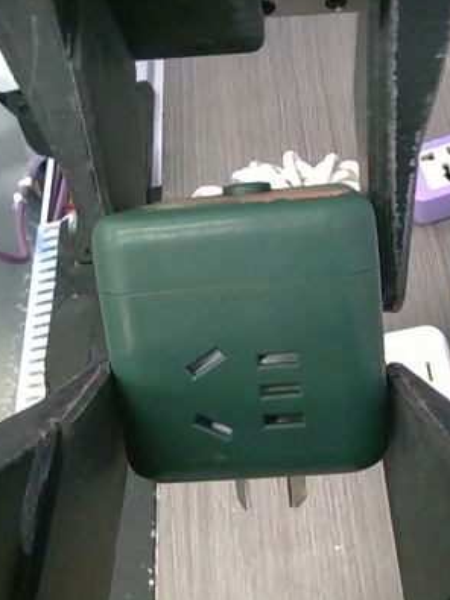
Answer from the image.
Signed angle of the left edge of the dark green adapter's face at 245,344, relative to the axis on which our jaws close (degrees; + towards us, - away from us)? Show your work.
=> Normal (right, down, forward): (-0.12, 0.21, -0.97)
Line between the fingertips: (1.00, 0.01, -0.08)
Result: -3
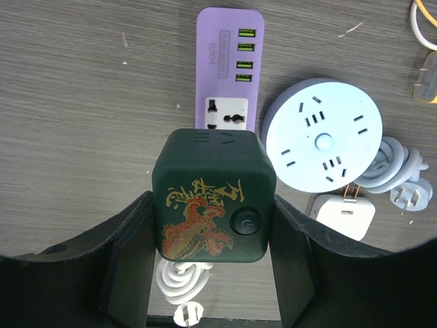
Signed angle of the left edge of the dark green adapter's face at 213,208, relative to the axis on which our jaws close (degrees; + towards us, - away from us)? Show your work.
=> Normal (right, down, forward): (0.01, 0.33, -0.94)
Line between the fingertips: (1.00, 0.00, 0.01)
Result: 0
